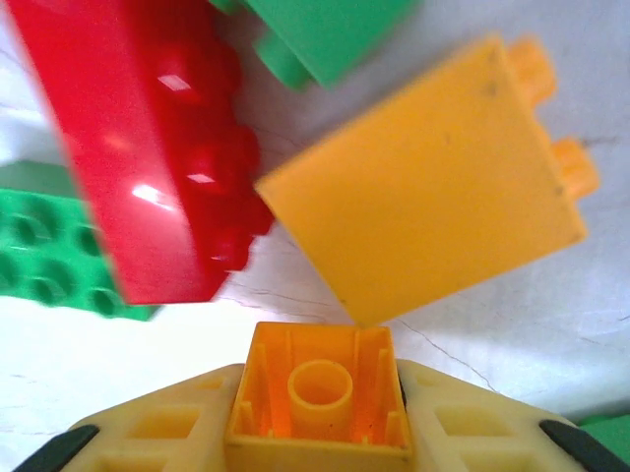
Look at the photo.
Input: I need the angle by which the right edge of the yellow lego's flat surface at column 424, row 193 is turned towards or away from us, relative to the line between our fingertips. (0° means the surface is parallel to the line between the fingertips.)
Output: towards by 11 degrees
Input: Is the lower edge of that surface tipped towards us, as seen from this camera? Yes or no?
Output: no
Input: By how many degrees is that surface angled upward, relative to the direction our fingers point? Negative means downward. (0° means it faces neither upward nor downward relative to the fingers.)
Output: -1
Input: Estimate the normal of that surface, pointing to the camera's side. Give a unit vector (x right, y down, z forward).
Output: x=-0.18, y=0.44, z=-0.88
